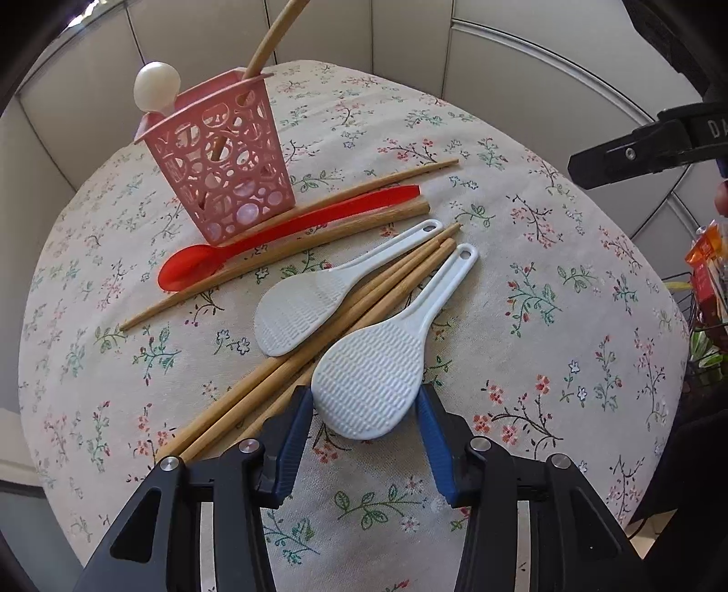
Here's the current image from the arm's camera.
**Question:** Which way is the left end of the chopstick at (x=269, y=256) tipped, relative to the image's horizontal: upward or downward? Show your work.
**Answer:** Ends: left (x=120, y=329); right (x=429, y=205)
Result: downward

